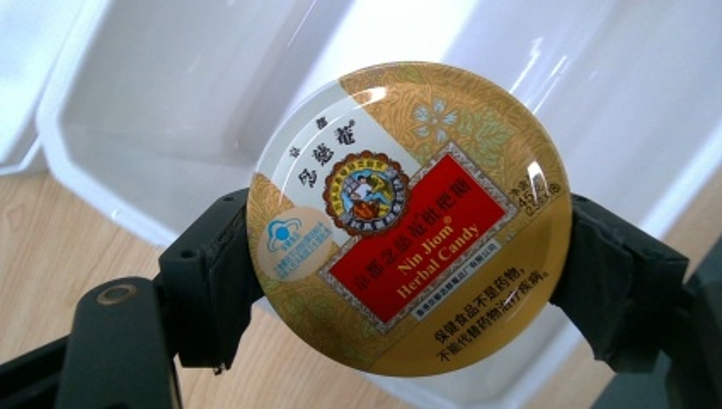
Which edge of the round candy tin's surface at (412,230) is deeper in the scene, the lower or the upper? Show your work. Normal (right, down, forward): (-0.04, 0.16, -0.99)
Result: the lower edge
